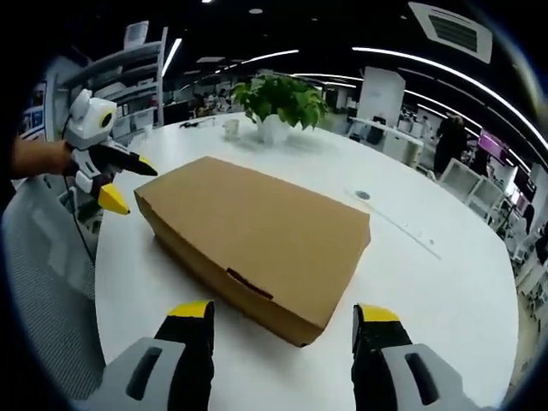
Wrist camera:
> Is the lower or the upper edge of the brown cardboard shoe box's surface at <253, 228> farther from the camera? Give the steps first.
Normal (right, down, forward): (0.01, -0.81, -0.59)
Result: upper
